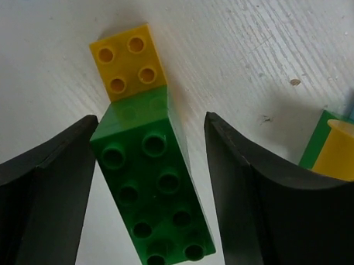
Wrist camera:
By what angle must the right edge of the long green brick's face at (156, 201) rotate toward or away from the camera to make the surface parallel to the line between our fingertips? Turn it 1° toward the camera.
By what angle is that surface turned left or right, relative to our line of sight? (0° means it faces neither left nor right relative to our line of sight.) 0°.
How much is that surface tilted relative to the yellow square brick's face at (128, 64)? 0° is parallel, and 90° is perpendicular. 3°.
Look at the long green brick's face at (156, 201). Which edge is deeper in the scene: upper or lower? Lower.
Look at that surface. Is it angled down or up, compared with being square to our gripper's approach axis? Up.
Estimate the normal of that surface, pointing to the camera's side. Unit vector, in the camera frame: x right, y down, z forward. [0.06, 0.37, -0.93]
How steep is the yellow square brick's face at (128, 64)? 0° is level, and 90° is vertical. 4°.
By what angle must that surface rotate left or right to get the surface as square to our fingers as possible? Turn it 1° right.
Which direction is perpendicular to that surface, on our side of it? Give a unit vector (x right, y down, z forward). [0.03, 0.33, -0.94]
